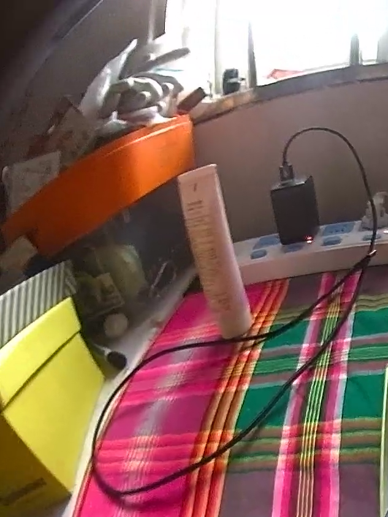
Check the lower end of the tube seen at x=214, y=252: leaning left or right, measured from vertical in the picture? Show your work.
Ends: lower x=236, y=337; upper x=200, y=167
Result: Right
